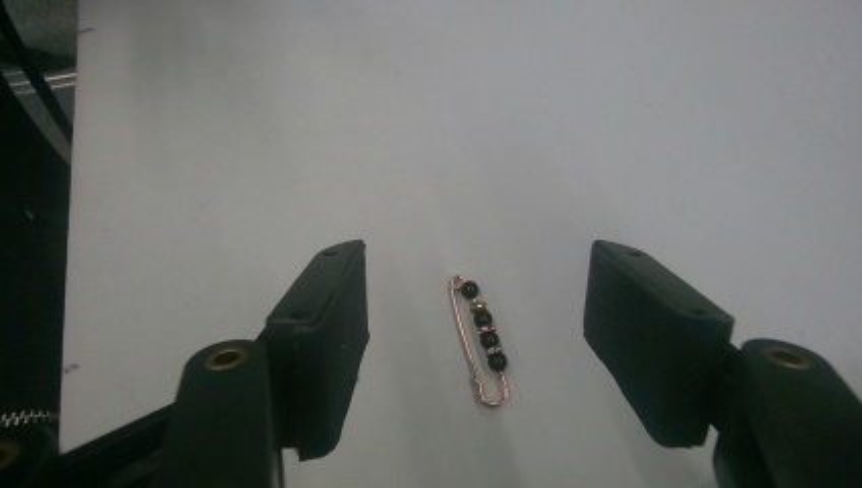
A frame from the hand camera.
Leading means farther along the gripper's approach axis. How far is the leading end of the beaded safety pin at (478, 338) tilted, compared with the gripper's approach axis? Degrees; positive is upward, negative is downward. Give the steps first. Ends: upper (459, 274); lower (498, 406)
Axis, lower to upper (right, down, forward): [-0.25, -0.88, 0.40]
Fingers: [-0.01, -0.31, 0.95]
Result: 47
